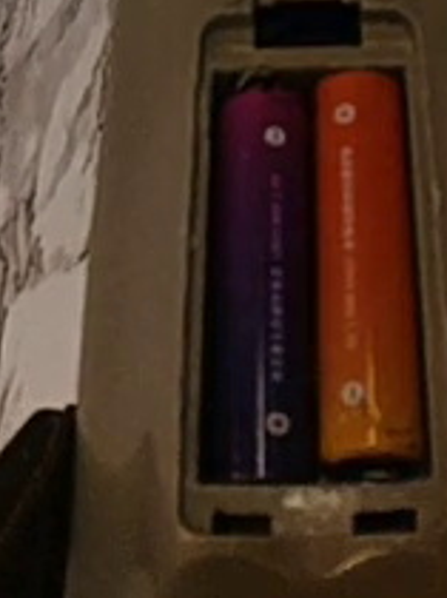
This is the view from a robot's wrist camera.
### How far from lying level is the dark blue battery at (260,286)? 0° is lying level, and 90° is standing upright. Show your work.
Ends: lower (259,483); upper (263,89)
Axis, upper to lower (right, down, forward): [-0.03, 0.95, -0.30]
Up: [-0.61, -0.22, -0.76]
Result: 2°.

